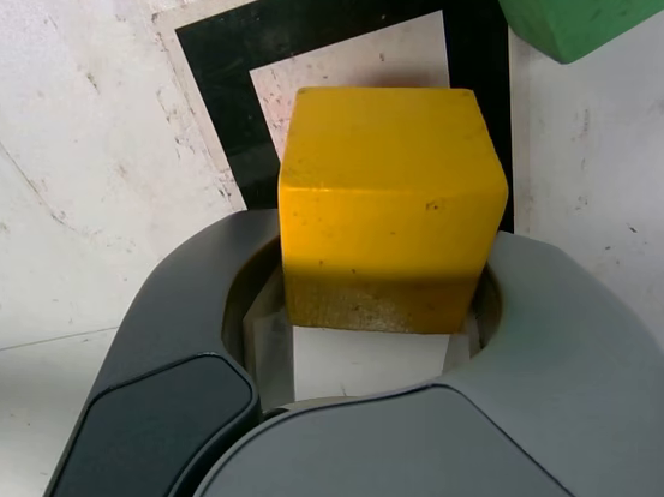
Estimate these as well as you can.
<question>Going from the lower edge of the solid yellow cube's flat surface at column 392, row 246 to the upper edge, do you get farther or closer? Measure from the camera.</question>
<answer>closer</answer>
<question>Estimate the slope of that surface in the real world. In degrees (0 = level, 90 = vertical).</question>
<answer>6°</answer>
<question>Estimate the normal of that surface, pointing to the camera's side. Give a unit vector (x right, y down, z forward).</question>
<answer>[-0.06, 0.59, -0.80]</answer>
